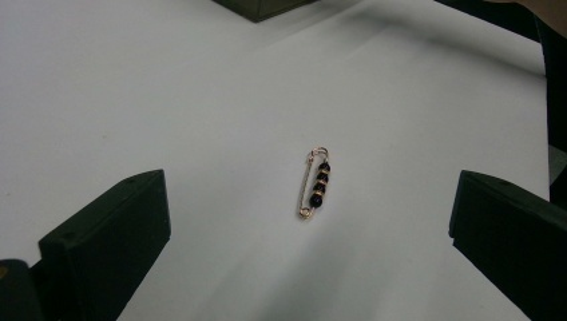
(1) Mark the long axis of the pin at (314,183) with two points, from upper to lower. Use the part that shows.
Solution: (323,147) and (305,219)
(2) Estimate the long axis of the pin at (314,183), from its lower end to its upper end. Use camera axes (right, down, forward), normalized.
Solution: (0.26, -0.71, 0.66)
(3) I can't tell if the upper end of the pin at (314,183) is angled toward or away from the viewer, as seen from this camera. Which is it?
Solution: Away from the viewer
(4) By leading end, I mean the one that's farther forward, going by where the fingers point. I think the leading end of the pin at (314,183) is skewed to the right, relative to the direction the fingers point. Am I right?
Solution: Yes
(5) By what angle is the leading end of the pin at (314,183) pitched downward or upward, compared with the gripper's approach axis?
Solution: 29° upward
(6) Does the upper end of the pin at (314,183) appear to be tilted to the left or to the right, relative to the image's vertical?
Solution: To the right
